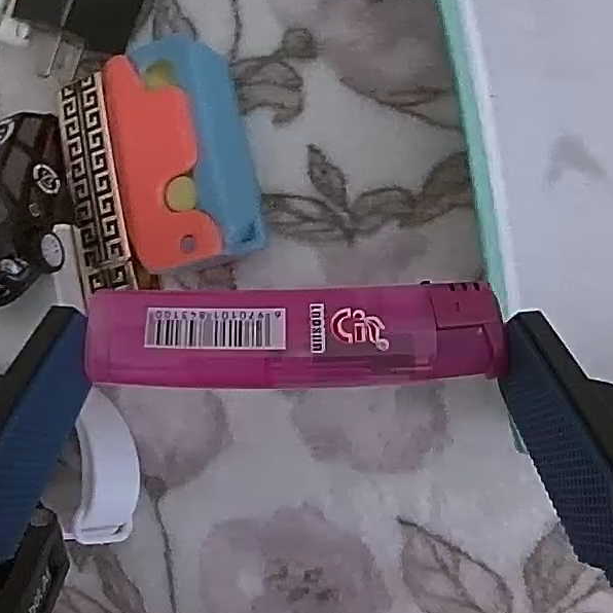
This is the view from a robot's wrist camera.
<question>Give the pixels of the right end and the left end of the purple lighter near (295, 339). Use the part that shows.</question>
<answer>(504, 328) and (85, 337)</answer>
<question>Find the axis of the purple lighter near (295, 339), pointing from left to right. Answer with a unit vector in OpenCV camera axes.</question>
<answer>[1.00, -0.02, 0.00]</answer>
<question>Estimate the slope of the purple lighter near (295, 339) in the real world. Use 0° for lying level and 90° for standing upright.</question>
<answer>18°</answer>
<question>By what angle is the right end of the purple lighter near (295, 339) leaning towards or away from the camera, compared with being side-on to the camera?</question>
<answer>1° towards the camera</answer>
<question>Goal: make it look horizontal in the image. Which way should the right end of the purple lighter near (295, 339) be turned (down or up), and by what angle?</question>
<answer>turn it 1° down</answer>
